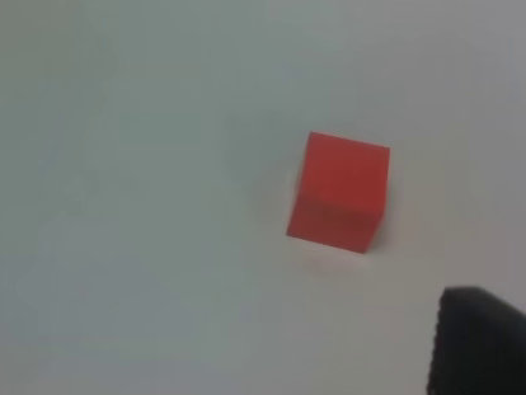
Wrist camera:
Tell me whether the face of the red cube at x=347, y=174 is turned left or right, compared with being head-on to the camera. Right.
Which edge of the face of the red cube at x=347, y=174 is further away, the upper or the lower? The upper edge.
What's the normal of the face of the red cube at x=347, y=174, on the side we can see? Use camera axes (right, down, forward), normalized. (0.16, -0.53, -0.83)
